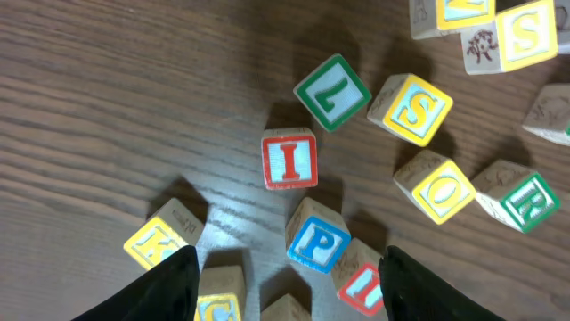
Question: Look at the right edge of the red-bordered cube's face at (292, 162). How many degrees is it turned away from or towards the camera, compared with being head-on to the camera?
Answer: away by 2°

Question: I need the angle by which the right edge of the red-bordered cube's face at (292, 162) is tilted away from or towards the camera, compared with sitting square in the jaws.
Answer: away by 1°

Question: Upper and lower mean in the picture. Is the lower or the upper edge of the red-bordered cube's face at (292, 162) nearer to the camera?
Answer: upper

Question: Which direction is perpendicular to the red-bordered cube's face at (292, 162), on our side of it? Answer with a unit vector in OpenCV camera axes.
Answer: (0.02, 0.24, -0.97)

